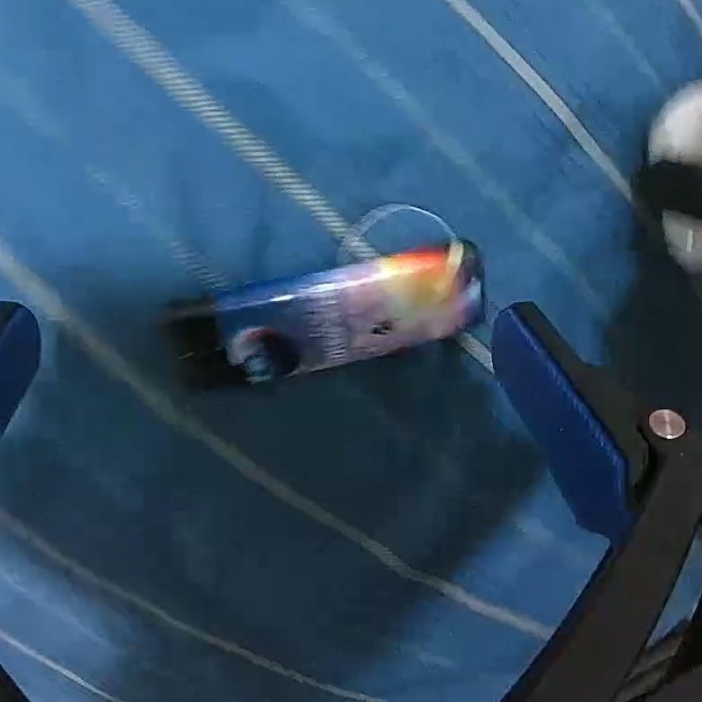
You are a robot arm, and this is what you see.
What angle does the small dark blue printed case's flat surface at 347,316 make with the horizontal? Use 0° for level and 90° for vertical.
3°
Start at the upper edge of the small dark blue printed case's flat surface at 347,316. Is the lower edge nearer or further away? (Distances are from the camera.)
Further away
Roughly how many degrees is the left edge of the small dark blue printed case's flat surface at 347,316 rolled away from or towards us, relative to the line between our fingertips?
1° away from us
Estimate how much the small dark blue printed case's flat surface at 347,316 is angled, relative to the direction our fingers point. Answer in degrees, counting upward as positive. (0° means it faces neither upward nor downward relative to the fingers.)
14
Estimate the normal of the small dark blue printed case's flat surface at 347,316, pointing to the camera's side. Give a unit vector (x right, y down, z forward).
x=0.16, y=0.38, z=-0.91
